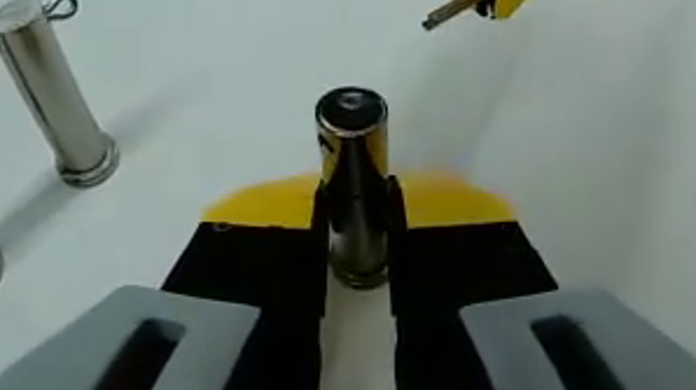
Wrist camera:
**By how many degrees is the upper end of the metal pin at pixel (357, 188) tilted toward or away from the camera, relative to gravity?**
away by 3 degrees

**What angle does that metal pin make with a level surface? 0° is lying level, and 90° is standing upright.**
87 degrees

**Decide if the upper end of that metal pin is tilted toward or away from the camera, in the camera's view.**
toward

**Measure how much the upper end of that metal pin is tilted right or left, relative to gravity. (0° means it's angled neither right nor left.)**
right by 2 degrees

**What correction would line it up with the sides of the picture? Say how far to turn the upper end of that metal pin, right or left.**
turn it right by 2 degrees

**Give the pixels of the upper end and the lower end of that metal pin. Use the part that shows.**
(353, 87) and (361, 288)

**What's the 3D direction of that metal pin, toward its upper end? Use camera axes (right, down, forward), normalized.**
x=-0.03, y=-0.61, z=-0.79

